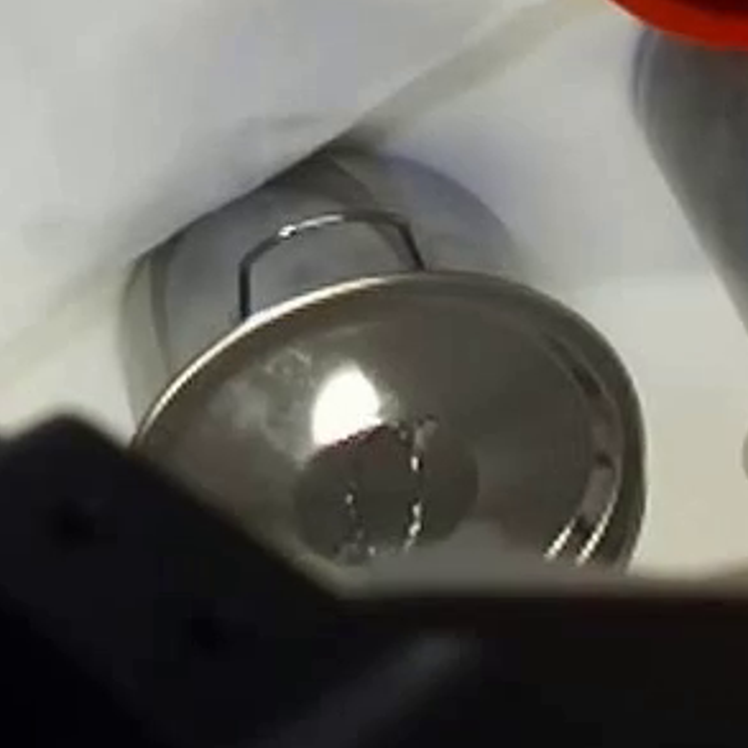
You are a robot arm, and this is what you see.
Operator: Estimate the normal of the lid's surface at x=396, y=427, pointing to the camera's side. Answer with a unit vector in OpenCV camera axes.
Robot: [0.21, 0.63, -0.75]
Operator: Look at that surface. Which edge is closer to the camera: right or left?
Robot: the left edge
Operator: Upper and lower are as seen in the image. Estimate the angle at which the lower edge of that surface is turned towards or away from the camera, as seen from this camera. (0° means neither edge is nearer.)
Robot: 42° away from the camera
